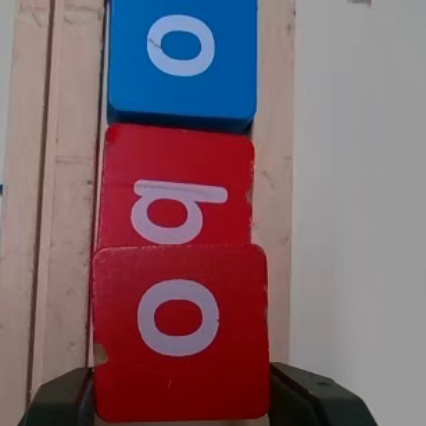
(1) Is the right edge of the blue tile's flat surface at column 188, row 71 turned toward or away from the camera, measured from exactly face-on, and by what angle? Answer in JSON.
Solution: {"direction": "away", "degrees": 9}
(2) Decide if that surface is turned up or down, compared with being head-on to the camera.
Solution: Up
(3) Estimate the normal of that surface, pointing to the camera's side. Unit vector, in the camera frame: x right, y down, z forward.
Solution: [0.19, -0.27, -0.94]
